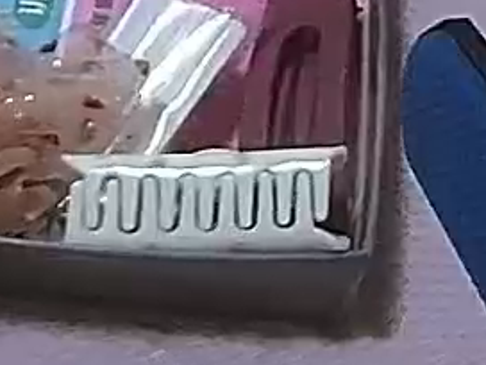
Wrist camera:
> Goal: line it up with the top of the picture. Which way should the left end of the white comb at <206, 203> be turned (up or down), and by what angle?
turn it up by 1 deg
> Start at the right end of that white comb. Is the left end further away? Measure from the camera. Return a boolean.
true
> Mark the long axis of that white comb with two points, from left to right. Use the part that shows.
<66, 204> and <347, 197>
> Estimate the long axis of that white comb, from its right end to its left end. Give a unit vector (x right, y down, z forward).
[-0.99, 0.01, 0.12]
